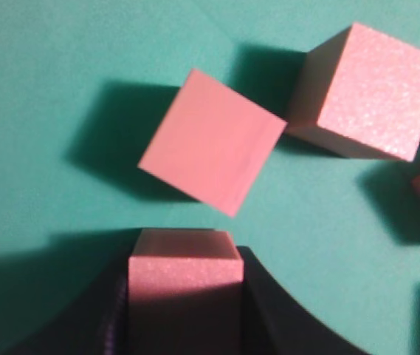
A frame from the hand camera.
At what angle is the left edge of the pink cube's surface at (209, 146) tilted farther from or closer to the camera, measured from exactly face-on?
9 degrees closer to the camera.
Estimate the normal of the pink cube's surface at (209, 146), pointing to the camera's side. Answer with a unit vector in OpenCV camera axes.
x=0.16, y=0.05, z=-0.99
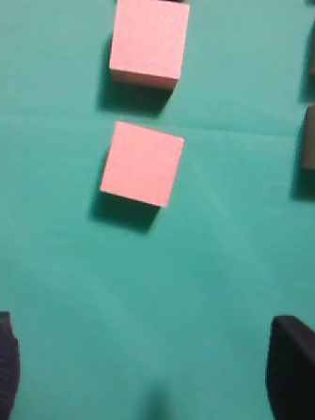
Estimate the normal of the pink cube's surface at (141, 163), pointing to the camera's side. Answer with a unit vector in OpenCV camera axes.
x=0.01, y=0.08, z=-1.00
